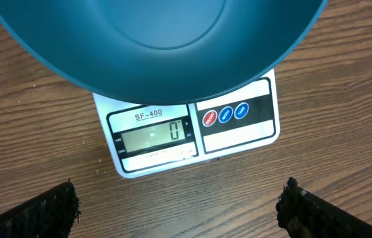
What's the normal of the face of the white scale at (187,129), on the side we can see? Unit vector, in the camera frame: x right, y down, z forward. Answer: (0.12, 0.22, -0.97)
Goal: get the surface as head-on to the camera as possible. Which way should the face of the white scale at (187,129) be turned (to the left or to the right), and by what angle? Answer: turn it 8° to the left
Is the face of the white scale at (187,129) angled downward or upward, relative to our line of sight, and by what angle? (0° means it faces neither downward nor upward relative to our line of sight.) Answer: 15° downward
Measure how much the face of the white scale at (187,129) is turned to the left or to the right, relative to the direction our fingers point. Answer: 6° to the right
